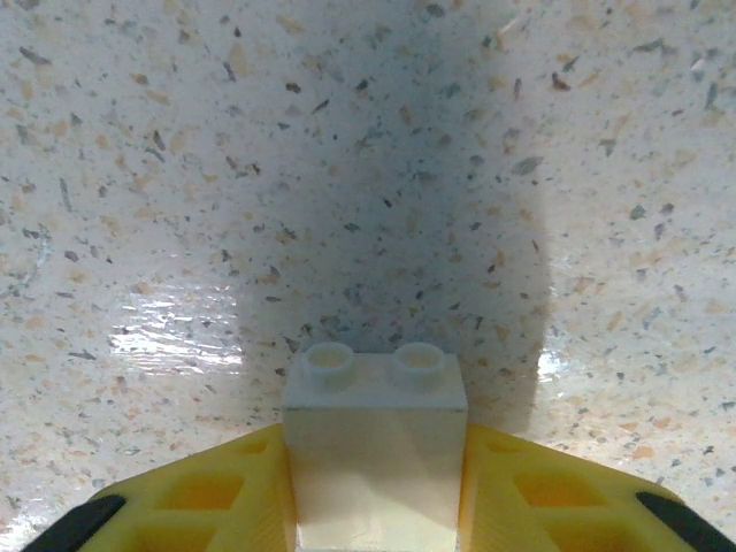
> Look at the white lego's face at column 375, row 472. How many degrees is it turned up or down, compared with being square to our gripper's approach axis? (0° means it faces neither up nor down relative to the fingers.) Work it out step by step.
Normal (right, down, forward): [-0.04, 0.37, -0.93]
Fingers: [0.01, -0.43, 0.90]
Result: 4 degrees up.
